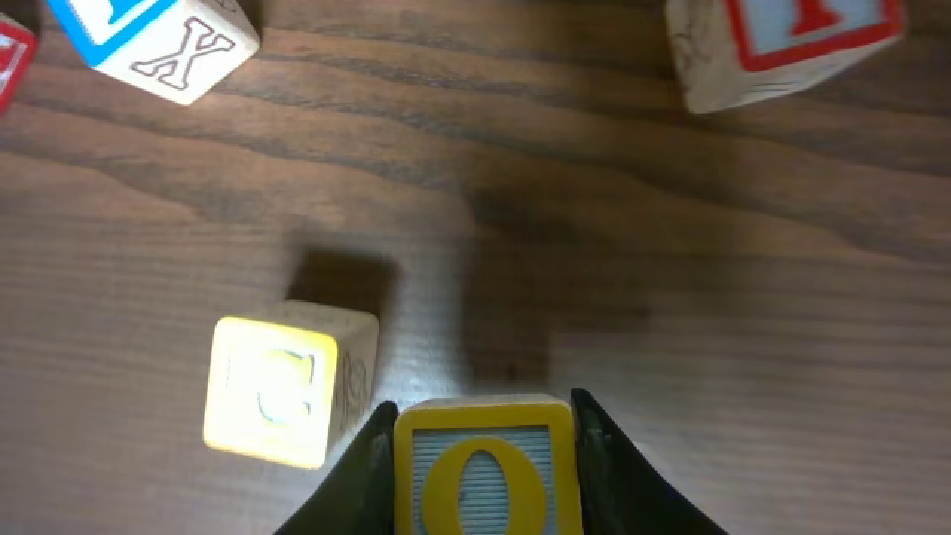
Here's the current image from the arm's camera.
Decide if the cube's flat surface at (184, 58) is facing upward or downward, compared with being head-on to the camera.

Down.

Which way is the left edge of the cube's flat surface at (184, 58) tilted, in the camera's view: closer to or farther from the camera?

Closer.

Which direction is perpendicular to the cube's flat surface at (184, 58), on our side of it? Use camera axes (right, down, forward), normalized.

(0.55, 0.84, -0.01)

